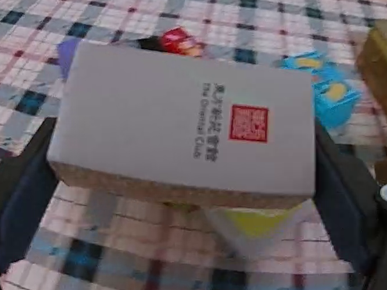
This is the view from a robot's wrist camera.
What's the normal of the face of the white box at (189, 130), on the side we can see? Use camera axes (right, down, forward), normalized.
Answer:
(0.06, -0.28, -0.96)
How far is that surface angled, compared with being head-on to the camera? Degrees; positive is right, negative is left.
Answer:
3
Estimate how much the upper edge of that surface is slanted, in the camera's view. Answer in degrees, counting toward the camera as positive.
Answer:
-18
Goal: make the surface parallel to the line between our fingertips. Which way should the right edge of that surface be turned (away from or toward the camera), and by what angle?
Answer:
turn it toward the camera by 1°
